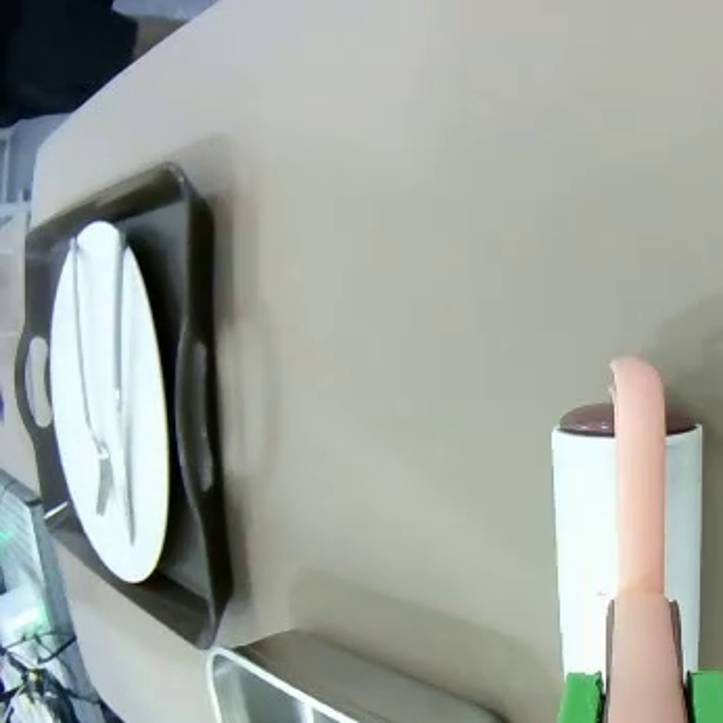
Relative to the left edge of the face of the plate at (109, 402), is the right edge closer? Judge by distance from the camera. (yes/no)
Yes.

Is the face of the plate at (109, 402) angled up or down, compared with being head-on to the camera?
Down.

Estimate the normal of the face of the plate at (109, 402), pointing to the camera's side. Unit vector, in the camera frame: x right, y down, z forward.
x=-0.78, y=0.13, z=-0.61

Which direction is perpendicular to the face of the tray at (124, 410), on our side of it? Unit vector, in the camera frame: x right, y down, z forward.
x=-0.78, y=0.12, z=-0.62

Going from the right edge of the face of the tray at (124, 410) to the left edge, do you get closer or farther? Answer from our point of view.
Farther.

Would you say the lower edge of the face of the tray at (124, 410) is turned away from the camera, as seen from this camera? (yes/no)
Yes.

